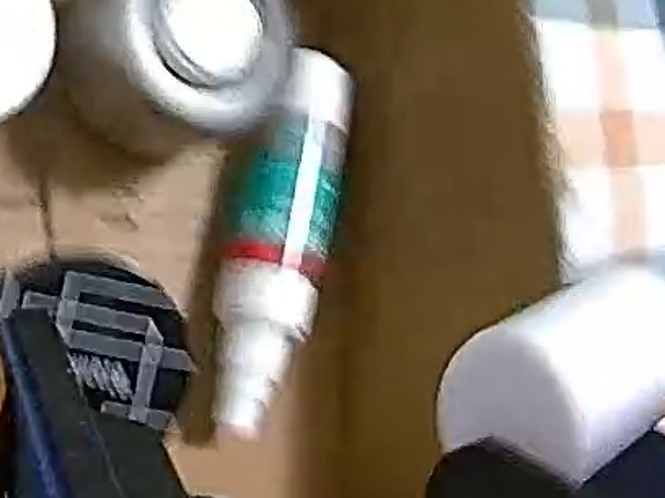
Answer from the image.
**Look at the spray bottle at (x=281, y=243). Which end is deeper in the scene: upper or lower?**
Upper

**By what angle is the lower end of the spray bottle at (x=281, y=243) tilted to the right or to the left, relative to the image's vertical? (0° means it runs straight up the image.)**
Left by 13°

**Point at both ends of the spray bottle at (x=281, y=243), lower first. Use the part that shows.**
(x=231, y=433) and (x=319, y=51)

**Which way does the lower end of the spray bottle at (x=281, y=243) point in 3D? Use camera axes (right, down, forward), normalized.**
[-0.20, 0.97, -0.15]

